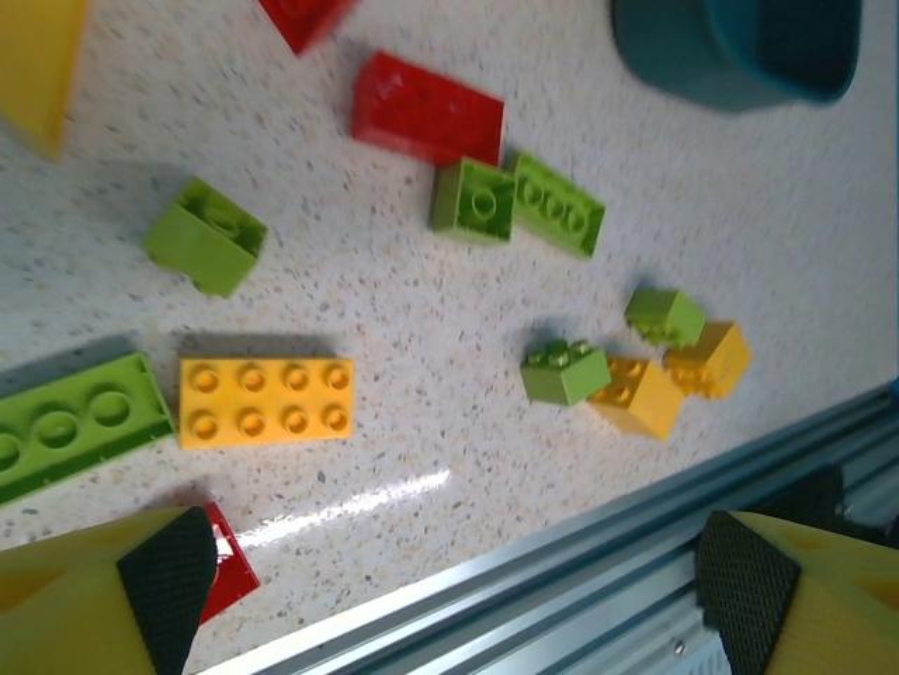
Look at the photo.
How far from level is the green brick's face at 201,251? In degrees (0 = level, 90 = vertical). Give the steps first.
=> Normal (right, down, forward): (0.15, 0.47, -0.87)
Up: (0.53, 0.04, -0.85)
Result: 33 deg
